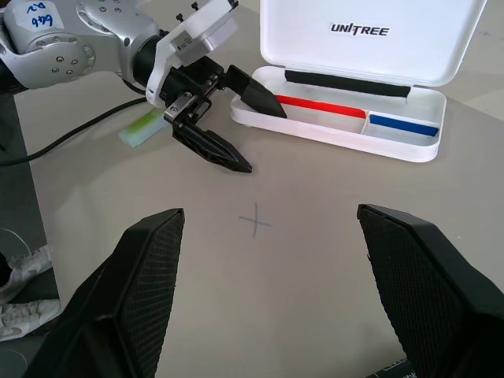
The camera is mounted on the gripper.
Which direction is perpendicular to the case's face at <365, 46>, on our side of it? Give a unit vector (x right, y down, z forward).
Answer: [-0.45, 0.60, -0.66]
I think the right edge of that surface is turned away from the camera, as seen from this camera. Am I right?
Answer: no
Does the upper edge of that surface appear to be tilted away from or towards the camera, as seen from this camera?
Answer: towards
